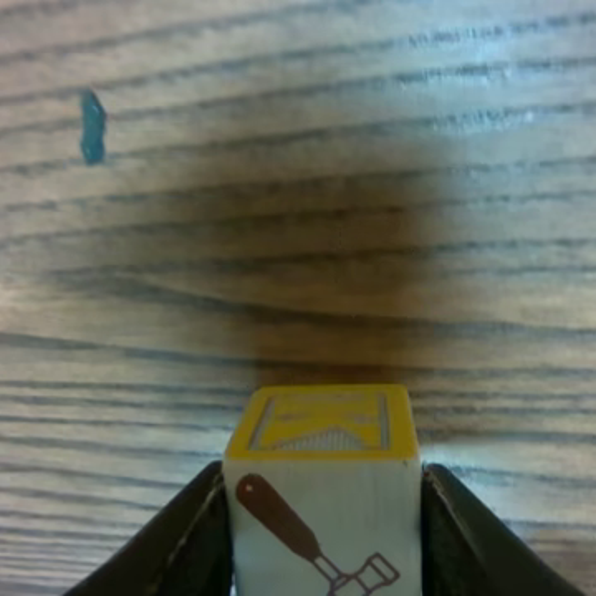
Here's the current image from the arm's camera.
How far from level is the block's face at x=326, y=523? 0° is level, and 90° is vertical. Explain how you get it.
Normal (right, down, forward): [-0.08, 0.17, -0.98]
Up: [-0.13, 0.20, -0.97]
Result: 3°
